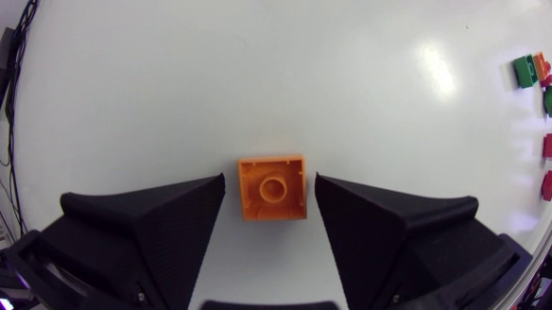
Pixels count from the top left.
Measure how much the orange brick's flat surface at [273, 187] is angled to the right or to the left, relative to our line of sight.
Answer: To the left by 4°.
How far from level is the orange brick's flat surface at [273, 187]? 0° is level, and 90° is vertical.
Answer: 1°.
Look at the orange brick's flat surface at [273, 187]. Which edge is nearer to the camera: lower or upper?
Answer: The upper edge.
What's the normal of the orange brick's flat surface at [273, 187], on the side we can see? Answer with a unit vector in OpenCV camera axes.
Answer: x=-0.06, y=0.12, z=-0.99
